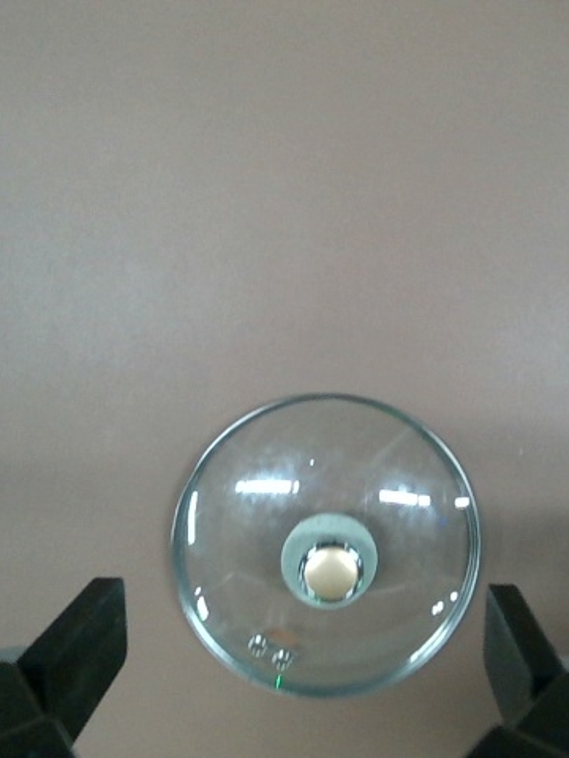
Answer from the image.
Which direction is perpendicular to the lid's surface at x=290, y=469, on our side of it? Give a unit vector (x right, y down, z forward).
x=-0.03, y=0.02, z=-1.00
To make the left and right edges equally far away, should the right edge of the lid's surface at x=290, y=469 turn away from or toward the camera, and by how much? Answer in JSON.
{"turn": "away", "degrees": 1}
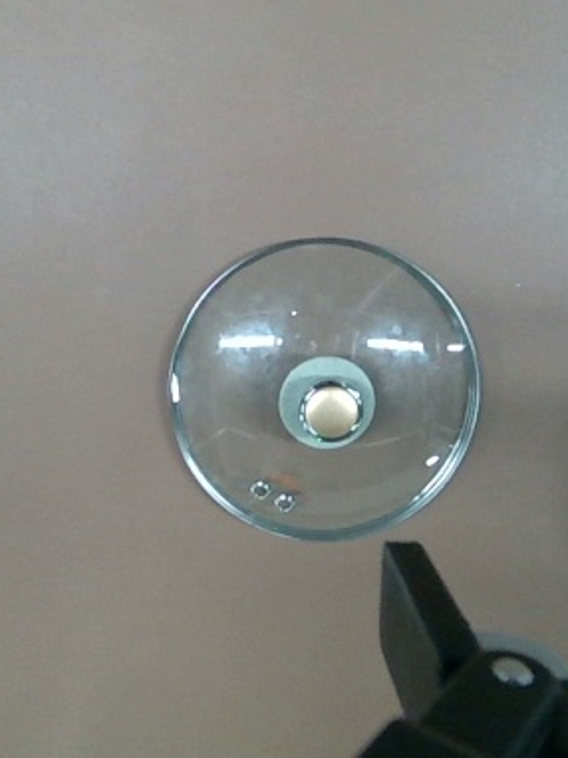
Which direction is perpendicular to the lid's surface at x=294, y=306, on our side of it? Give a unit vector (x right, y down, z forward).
x=0.06, y=0.20, z=-0.98
